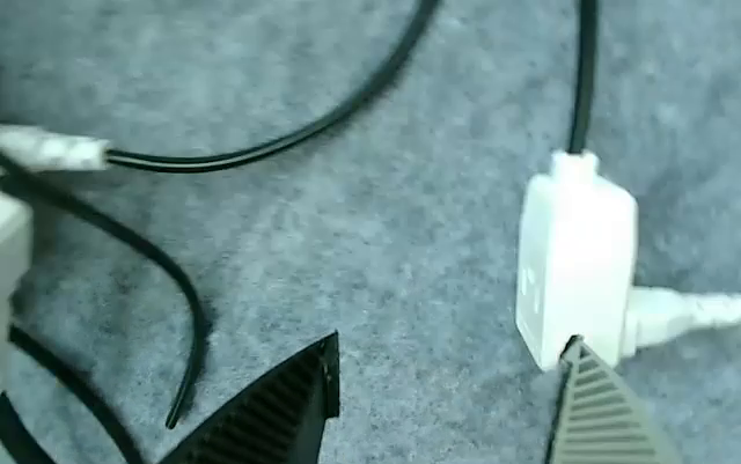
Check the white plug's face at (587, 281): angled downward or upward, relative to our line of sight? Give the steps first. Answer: Normal (right, down, forward): [-0.12, 0.30, -0.95]
Result: Down.
